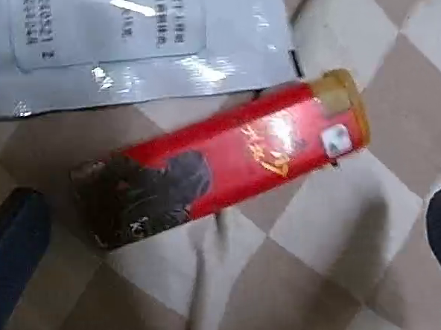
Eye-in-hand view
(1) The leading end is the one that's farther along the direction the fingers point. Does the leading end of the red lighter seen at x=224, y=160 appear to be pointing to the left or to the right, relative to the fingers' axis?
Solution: right
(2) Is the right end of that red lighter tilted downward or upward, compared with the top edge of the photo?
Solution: up
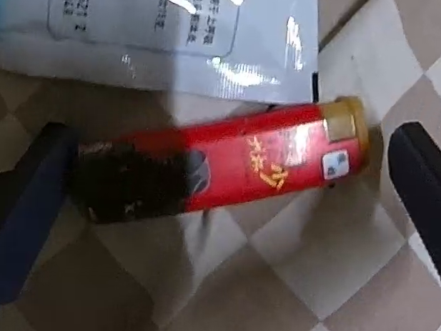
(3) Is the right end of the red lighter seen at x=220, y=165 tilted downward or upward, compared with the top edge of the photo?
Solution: up
